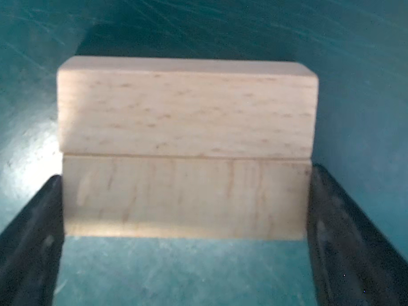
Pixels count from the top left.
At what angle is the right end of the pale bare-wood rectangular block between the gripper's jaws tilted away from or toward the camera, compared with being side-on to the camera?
Away by 5°
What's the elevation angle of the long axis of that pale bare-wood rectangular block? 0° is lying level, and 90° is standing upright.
1°
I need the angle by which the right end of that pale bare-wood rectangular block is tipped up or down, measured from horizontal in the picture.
0°
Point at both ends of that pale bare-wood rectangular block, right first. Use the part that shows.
(317, 200) and (56, 199)
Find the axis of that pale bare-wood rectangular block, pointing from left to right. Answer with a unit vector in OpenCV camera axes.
x=0.99, y=-0.01, z=0.13
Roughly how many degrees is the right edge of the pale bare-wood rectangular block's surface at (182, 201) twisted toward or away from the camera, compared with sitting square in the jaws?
Away by 1°
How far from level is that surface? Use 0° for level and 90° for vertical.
5°
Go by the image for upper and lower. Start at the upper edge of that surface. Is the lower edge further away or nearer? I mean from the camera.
Further away
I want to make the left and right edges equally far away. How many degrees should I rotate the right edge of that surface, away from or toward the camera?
Turn it toward the camera by 4°
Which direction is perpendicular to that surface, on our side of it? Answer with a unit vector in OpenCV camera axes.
x=0.13, y=0.43, z=-0.89
